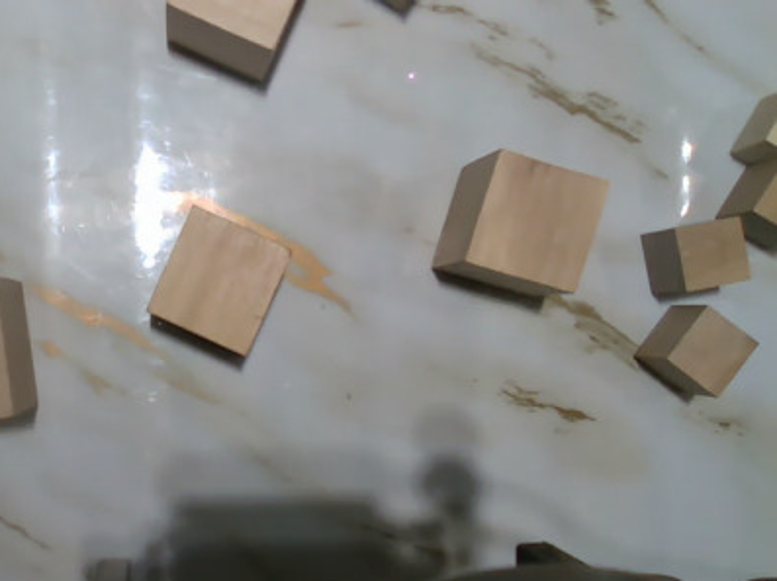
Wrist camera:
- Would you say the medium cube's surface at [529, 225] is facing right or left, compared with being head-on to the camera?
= right
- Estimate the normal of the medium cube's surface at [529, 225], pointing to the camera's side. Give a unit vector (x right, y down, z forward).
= x=0.26, y=-0.04, z=-0.97
